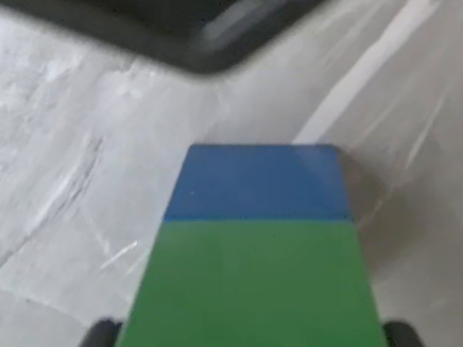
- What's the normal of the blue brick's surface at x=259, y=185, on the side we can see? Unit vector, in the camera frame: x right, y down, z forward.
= [-0.01, -0.95, -0.32]
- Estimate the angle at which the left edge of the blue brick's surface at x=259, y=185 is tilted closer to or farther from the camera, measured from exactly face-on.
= farther by 1 degree
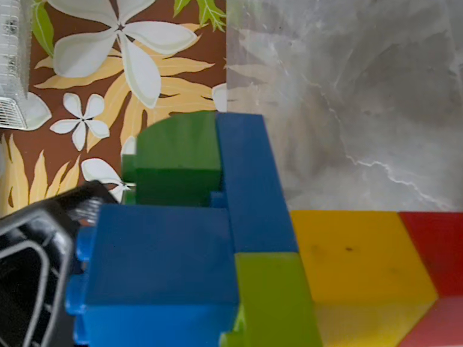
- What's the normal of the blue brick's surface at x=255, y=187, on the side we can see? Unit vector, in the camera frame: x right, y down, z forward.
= [0.09, -0.75, -0.65]
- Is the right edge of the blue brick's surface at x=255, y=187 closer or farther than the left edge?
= farther
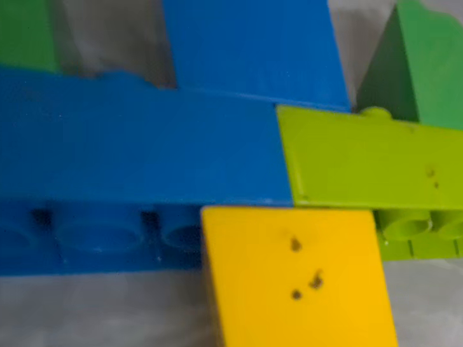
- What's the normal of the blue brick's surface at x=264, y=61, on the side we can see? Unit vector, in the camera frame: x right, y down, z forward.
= [0.08, -0.50, -0.86]
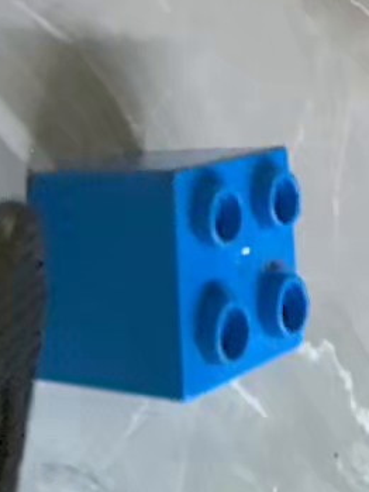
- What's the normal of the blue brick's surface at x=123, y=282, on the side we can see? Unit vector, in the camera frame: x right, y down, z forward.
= [-0.68, 0.17, -0.71]
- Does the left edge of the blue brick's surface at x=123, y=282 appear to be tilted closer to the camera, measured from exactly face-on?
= no
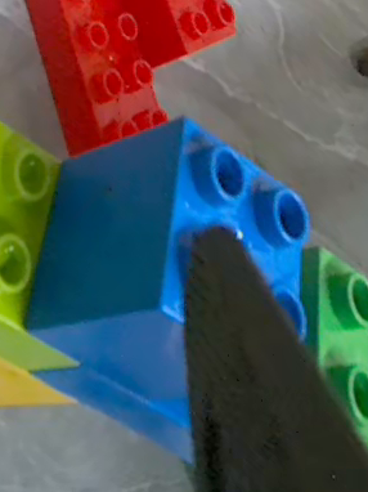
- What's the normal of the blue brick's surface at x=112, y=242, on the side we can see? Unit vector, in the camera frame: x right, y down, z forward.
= [-0.69, -0.32, -0.65]
